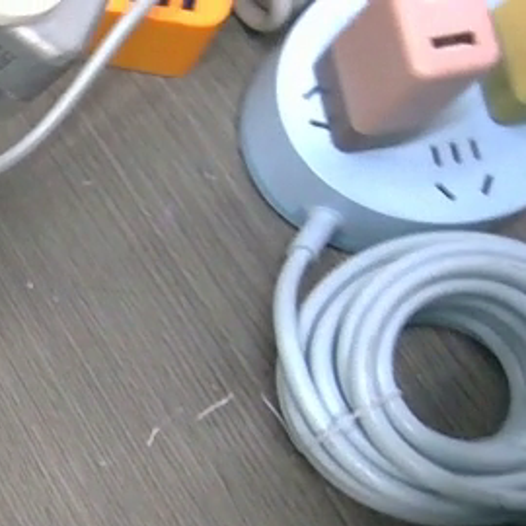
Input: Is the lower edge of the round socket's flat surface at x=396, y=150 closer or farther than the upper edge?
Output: closer
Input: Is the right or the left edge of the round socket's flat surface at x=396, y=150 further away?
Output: the right edge
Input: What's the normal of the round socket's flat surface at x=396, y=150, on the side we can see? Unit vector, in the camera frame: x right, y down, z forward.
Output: [0.39, -0.36, -0.85]
